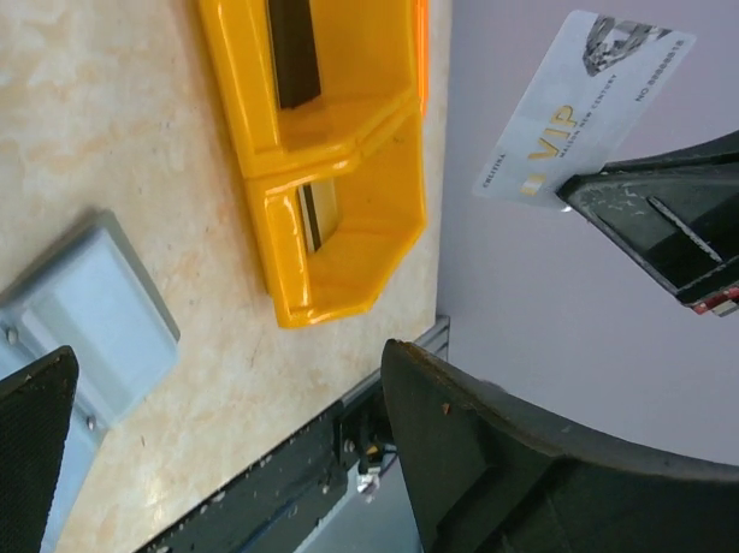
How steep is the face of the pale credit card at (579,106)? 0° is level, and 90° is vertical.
64 deg
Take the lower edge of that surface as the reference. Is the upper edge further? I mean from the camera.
No
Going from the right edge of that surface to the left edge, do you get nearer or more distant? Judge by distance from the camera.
Nearer
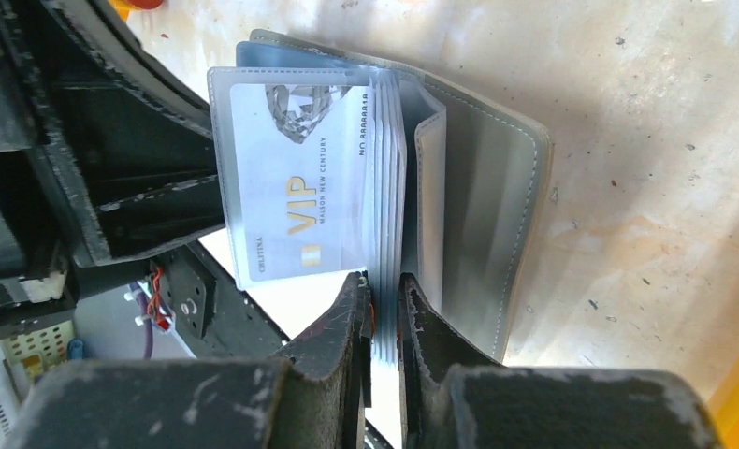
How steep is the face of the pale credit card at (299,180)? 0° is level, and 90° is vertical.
49 deg
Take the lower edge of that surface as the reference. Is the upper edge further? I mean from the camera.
No
